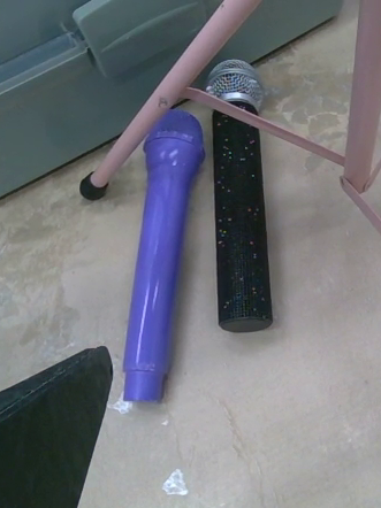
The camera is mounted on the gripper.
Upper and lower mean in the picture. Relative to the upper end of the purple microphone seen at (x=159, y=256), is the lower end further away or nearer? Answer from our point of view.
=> nearer
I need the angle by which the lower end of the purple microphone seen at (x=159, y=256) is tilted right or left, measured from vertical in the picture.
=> left by 7°
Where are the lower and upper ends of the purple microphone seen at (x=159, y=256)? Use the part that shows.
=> (x=142, y=401) and (x=176, y=110)
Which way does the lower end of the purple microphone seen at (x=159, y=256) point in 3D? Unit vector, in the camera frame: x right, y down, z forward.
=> [-0.09, 0.93, -0.35]
